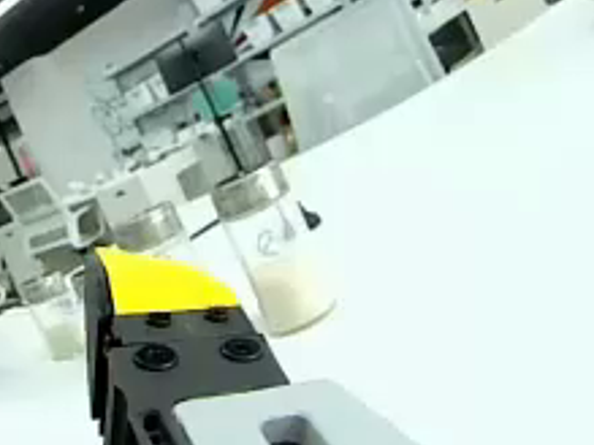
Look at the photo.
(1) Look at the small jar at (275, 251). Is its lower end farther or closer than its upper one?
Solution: Farther.
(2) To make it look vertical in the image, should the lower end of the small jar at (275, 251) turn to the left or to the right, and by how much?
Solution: Turn it to the left by 23 deg.
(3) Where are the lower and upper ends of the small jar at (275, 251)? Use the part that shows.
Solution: (305, 326) and (243, 175)
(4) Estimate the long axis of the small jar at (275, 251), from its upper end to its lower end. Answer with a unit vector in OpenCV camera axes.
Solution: [0.41, 0.89, 0.20]
